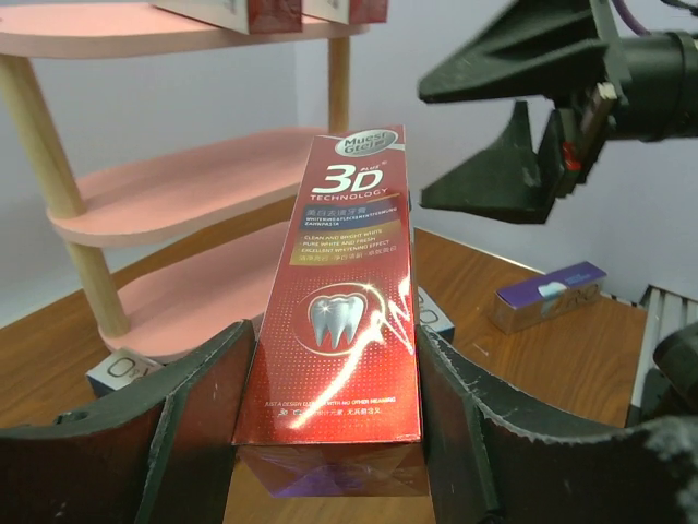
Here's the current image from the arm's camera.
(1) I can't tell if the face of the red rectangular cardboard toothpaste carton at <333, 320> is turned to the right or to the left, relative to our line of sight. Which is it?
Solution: To the left.
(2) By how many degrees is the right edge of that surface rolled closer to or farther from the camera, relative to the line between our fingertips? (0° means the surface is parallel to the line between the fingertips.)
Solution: 9 degrees closer to the camera.
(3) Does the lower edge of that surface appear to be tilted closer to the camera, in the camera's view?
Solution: Yes.
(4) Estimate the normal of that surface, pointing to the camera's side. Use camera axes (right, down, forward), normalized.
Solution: (-0.16, -0.73, -0.67)
